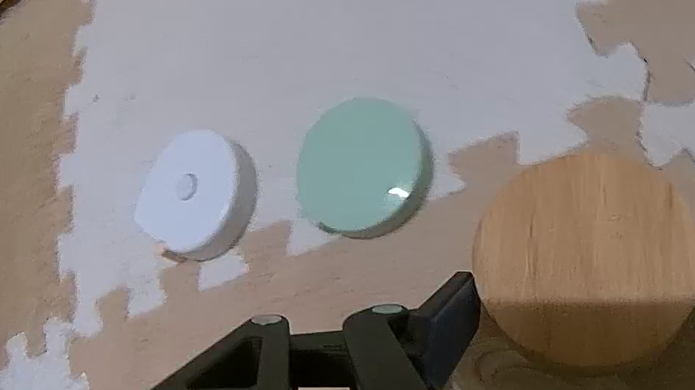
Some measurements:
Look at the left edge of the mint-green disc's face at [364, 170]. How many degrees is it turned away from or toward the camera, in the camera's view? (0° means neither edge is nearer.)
23 degrees away from the camera
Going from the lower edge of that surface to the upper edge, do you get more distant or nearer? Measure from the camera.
more distant
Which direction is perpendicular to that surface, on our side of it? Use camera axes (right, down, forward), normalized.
x=-0.40, y=-0.24, z=-0.88
